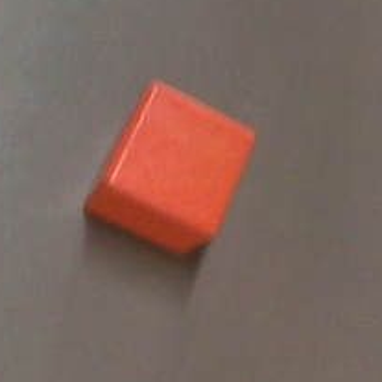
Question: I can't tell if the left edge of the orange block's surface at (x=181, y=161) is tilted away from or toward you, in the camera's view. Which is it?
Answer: toward

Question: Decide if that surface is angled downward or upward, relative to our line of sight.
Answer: up

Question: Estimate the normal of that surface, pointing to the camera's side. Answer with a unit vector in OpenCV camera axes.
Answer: x=0.25, y=-0.28, z=-0.93

